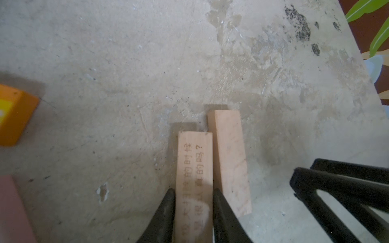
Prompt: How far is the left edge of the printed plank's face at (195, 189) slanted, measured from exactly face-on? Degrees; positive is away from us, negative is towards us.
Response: -6

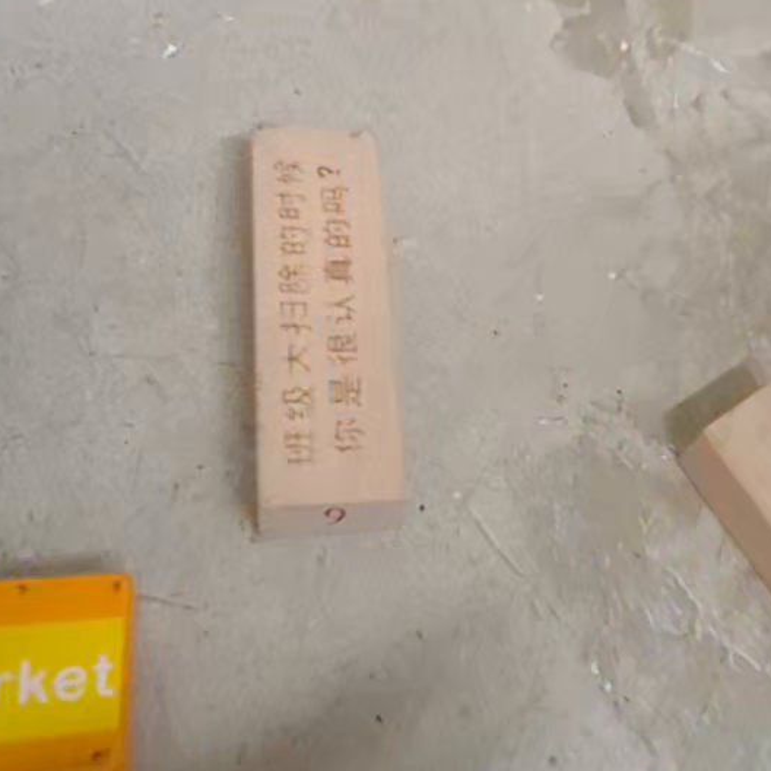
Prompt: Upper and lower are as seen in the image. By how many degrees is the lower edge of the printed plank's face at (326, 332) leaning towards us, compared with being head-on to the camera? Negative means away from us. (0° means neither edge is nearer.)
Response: 30

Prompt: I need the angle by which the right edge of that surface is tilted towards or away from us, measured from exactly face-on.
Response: away by 3 degrees

